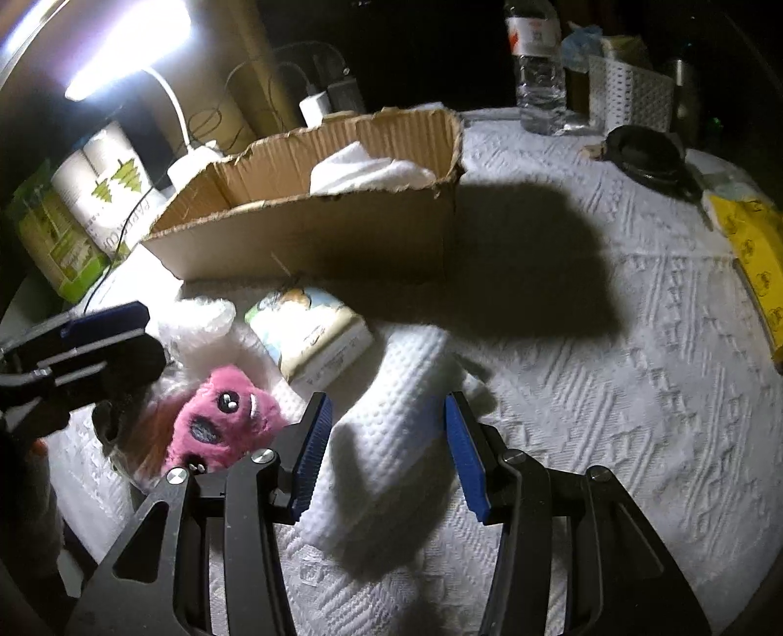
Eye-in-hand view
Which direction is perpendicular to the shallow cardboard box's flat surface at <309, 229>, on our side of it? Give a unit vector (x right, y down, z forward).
x=-0.15, y=0.89, z=-0.43

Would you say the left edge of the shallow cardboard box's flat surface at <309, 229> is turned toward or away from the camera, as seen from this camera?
away from the camera

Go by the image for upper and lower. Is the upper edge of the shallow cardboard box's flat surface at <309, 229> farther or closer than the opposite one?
closer

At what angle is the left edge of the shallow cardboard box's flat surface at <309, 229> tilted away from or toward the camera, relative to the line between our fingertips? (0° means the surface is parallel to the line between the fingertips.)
9° away from the camera

